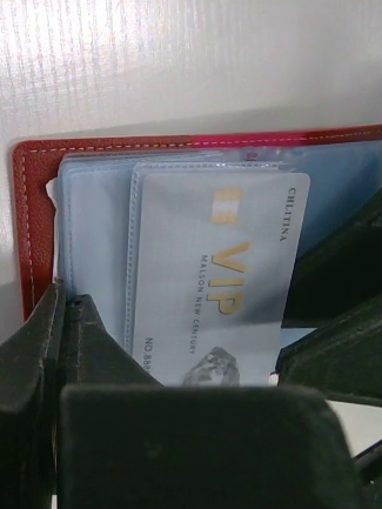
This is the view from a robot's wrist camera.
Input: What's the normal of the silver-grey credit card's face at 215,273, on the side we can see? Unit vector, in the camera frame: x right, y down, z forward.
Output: x=0.31, y=0.41, z=-0.86
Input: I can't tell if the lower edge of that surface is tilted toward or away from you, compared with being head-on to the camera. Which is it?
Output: Away
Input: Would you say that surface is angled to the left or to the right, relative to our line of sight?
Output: Right
